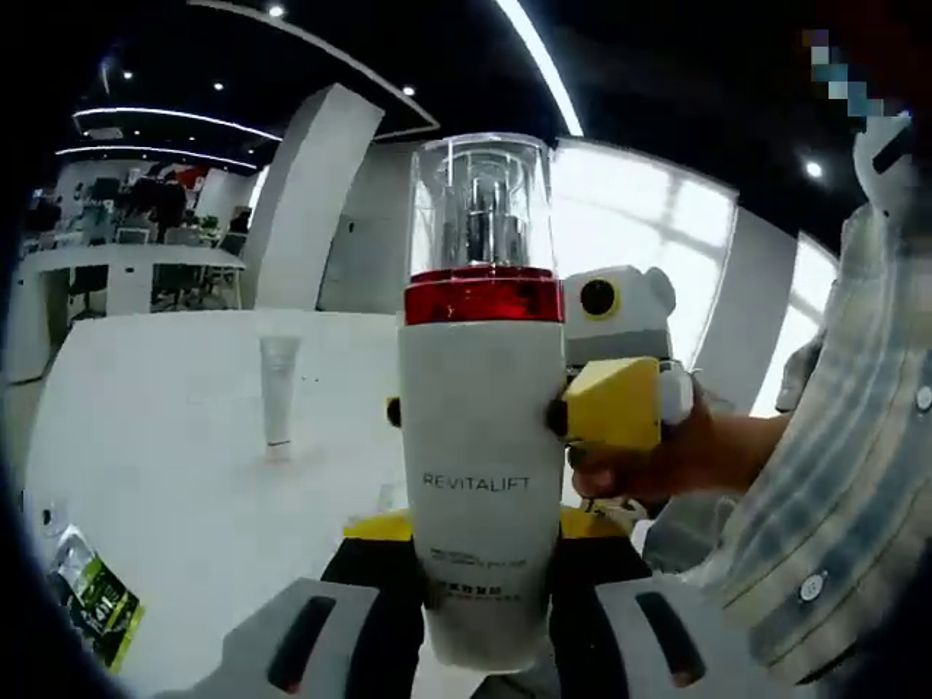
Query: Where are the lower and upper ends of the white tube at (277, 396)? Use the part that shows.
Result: (279, 456) and (280, 335)
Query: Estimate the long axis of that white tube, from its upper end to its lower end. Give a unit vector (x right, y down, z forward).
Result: (-0.27, 0.94, 0.23)
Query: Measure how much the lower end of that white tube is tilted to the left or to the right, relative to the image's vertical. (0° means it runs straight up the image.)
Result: 1° left
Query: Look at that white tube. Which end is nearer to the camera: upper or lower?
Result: Upper
